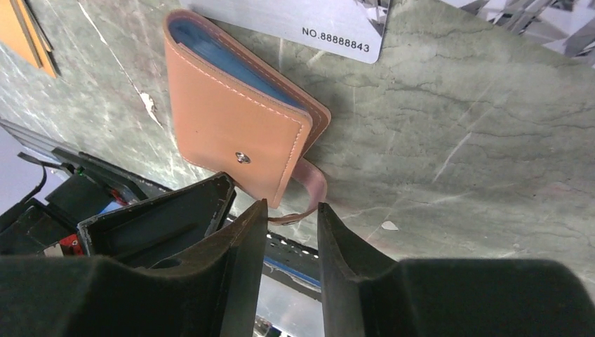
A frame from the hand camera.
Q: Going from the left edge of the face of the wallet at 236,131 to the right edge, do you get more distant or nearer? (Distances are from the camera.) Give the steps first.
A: Normal (right, down, forward): [-0.44, 0.75, -0.49]
Result: nearer
